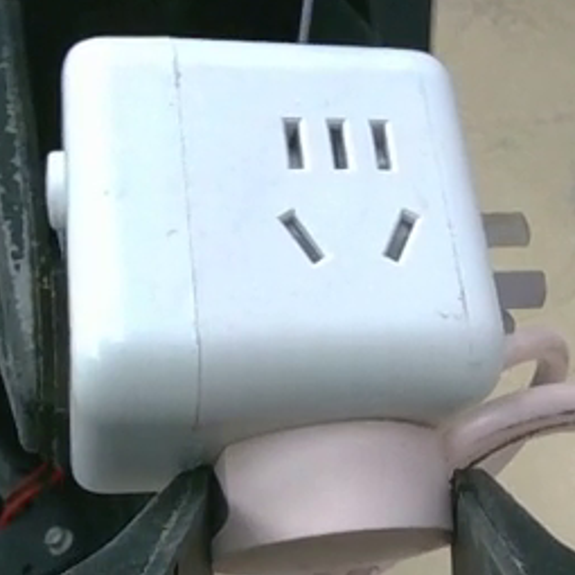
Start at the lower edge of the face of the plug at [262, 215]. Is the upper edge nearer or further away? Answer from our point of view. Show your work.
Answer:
Normal (right, down, forward): x=0.19, y=-0.39, z=-0.90
Result: further away
